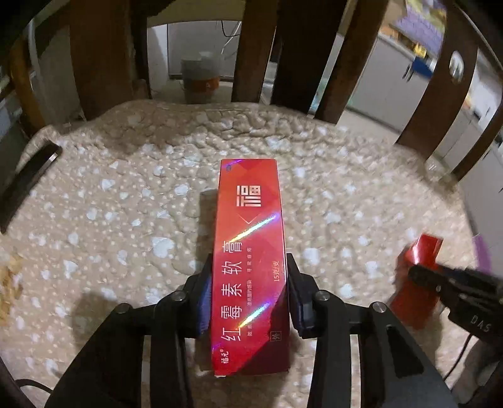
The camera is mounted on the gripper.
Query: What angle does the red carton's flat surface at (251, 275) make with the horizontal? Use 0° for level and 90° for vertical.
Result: 7°
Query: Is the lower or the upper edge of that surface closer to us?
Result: lower
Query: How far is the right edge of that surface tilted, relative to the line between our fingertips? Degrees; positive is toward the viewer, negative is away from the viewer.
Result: -1
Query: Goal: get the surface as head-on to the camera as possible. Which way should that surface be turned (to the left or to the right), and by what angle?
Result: turn it left by 2°
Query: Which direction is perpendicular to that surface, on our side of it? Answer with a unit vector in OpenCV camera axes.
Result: [0.03, -0.50, -0.86]
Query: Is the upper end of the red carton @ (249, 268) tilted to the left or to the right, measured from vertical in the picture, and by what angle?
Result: 0°
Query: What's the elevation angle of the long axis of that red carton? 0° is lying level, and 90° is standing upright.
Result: 5°
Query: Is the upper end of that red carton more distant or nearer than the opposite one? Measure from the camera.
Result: more distant
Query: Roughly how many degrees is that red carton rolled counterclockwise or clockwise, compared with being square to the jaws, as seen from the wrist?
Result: 0°
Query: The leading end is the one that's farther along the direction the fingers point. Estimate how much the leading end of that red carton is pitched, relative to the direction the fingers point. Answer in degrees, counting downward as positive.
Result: -46
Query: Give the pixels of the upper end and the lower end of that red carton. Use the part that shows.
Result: (249, 158) and (250, 376)
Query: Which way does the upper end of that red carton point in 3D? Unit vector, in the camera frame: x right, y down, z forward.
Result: [-0.01, -0.86, 0.50]
